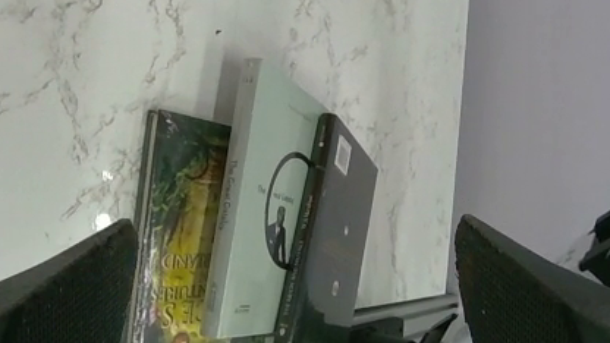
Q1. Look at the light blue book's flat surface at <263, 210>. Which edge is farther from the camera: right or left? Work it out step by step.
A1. Normal (right, down, forward): [0.89, 0.06, -0.45]
Result: Right.

